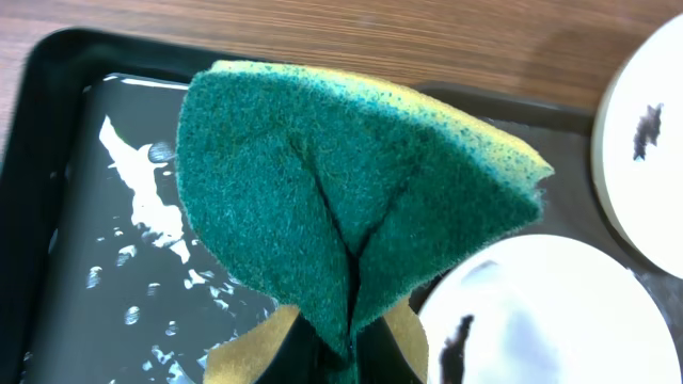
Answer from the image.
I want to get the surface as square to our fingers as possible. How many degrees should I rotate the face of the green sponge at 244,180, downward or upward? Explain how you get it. Normal (right, down, forward): (-0.14, 0.37, -0.92)
Fingers: (0.00, -0.44, 0.90)
Result: Turn it down by 4°
